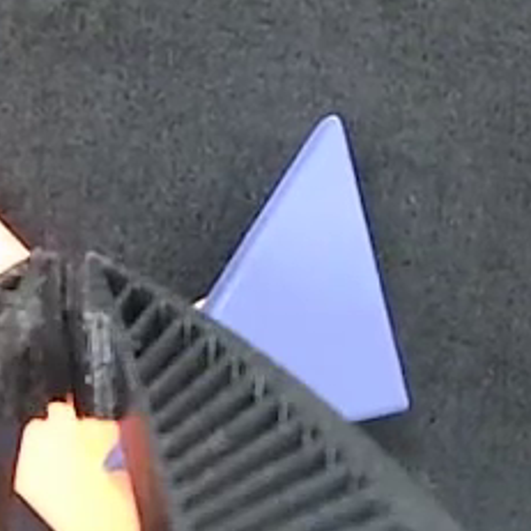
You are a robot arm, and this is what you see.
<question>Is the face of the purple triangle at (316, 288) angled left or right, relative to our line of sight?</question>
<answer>right</answer>
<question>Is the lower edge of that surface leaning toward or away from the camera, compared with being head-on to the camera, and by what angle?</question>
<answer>toward by 8°</answer>
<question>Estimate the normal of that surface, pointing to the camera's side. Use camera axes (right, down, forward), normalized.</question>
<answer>x=0.32, y=-0.14, z=-0.94</answer>
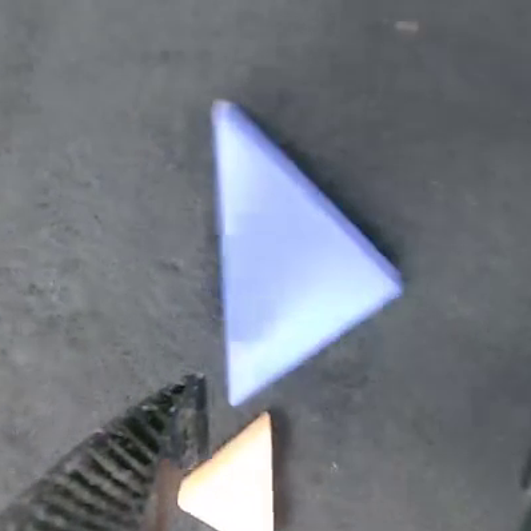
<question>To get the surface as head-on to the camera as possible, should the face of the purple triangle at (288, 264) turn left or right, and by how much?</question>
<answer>0°</answer>
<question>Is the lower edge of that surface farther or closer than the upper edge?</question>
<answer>farther</answer>
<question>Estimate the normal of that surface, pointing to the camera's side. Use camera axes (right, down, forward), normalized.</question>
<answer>x=-0.03, y=0.44, z=-0.90</answer>
